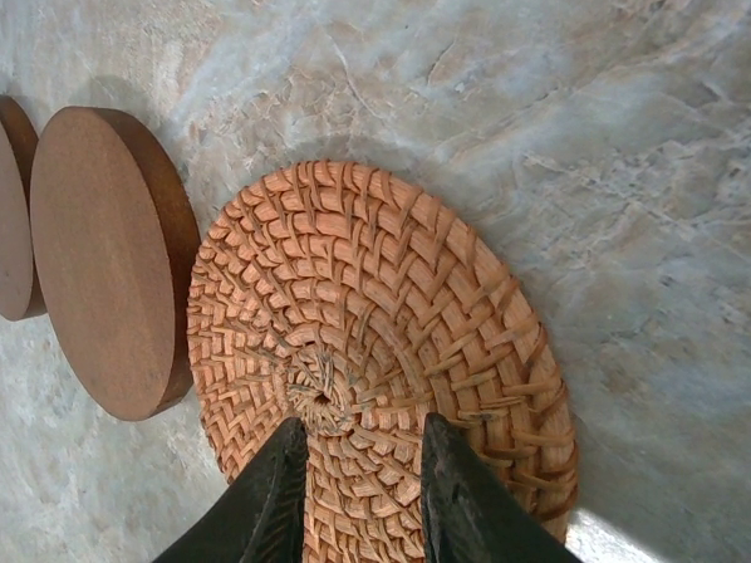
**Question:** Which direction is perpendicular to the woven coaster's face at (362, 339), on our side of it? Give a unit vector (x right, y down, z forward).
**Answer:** [-0.59, 0.19, -0.78]

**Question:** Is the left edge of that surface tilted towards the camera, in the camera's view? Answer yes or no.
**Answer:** No.

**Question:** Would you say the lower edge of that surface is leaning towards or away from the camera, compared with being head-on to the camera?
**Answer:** Away from the camera.

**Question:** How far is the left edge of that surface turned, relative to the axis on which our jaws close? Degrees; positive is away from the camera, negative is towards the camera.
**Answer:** 38

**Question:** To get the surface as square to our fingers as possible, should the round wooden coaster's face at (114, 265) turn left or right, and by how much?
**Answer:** Turn it right by 38 deg.

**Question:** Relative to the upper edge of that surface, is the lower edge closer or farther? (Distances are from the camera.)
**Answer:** Farther.

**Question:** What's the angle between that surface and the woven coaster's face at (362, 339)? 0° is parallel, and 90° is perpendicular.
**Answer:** 1 deg.

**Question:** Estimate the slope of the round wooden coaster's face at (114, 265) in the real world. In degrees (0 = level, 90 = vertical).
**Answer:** 1 deg.

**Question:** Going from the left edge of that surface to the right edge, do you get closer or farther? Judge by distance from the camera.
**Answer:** Closer.

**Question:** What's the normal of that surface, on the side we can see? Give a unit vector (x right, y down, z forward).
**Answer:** [-0.59, 0.20, -0.78]

